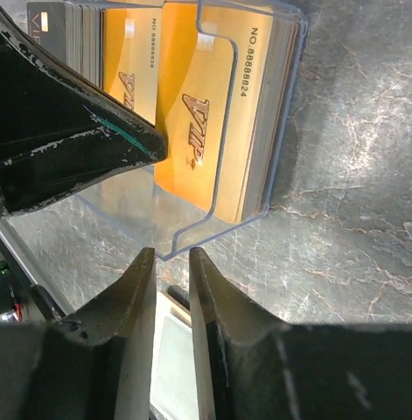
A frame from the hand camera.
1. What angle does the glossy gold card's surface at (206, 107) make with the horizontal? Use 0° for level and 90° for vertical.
6°.
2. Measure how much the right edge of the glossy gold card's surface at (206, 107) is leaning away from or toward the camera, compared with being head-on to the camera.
Toward the camera by 38°.
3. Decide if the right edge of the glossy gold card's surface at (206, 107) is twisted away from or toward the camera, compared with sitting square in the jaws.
Toward the camera.
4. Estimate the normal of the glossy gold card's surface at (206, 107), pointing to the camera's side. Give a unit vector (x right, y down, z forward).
(-0.62, 0.29, -0.73)
